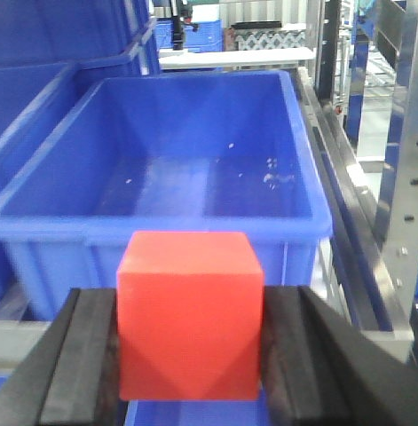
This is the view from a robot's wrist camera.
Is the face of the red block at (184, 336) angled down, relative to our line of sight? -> Yes.
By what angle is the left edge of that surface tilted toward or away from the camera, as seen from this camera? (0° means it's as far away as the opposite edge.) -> 3° toward the camera.
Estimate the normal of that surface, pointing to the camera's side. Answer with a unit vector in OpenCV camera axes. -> [0.09, 0.39, -0.91]
